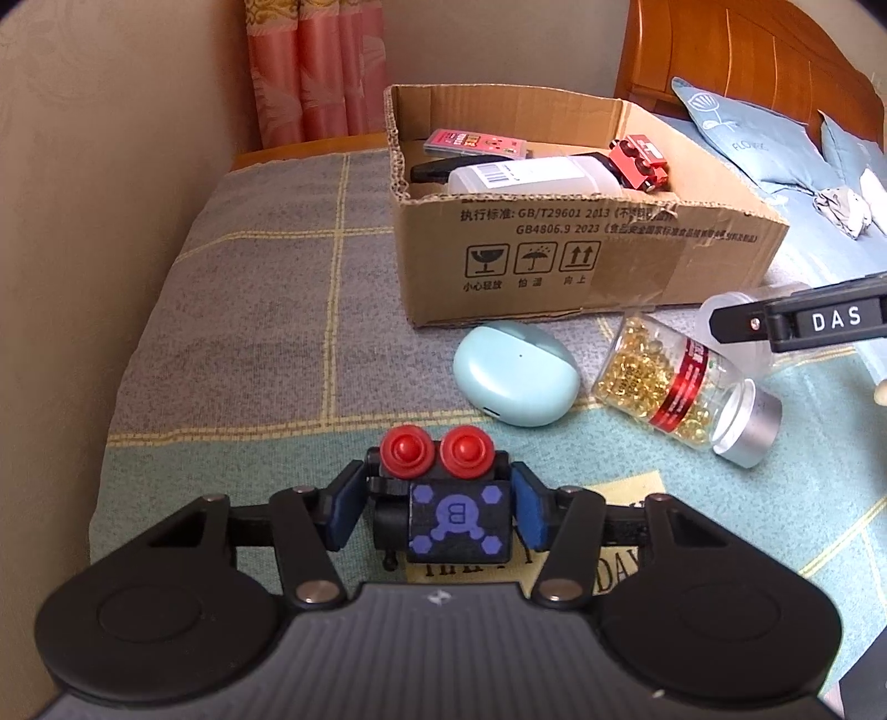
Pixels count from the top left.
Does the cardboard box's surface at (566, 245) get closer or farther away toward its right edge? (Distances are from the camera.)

farther away

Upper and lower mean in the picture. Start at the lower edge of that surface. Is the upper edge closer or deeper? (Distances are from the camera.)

closer

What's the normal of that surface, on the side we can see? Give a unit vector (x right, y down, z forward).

x=0.16, y=0.77, z=-0.62

